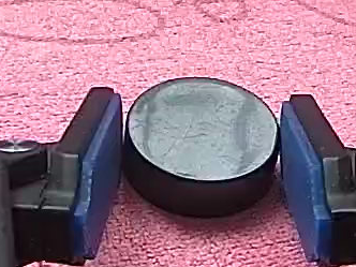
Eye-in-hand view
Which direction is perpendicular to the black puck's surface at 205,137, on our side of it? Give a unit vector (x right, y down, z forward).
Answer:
(0.07, -0.50, -0.86)
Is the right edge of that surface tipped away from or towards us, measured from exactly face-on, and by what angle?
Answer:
6° away
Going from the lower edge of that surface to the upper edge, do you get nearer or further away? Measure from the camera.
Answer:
further away
